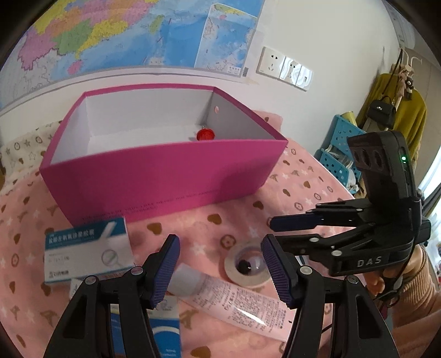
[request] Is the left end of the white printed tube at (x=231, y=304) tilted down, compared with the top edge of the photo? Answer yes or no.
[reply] no
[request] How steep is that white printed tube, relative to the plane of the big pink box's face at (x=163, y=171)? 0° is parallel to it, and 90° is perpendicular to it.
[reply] 48°
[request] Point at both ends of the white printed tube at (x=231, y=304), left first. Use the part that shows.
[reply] (x=171, y=276) and (x=294, y=323)
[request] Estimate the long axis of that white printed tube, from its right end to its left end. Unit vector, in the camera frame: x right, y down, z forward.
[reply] [-0.87, -0.49, 0.04]
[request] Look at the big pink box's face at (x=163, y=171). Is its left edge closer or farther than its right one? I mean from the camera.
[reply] closer
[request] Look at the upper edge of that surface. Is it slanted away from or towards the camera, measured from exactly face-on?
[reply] towards the camera
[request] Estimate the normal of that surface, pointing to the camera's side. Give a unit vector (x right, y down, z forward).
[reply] [0.45, 0.68, -0.58]
